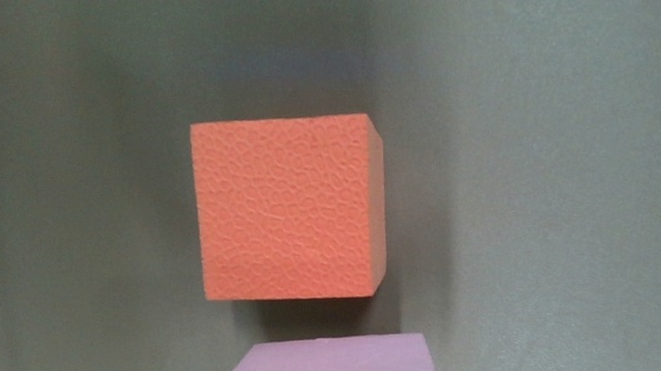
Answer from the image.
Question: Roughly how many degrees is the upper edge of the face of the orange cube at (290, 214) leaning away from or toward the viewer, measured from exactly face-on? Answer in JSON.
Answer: {"direction": "none", "degrees": 0}

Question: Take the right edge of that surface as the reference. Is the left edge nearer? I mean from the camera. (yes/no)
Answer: No

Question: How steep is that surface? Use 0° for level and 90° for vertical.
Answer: 1°

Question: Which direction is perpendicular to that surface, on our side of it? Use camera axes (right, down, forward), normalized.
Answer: [-0.20, -0.06, -0.98]

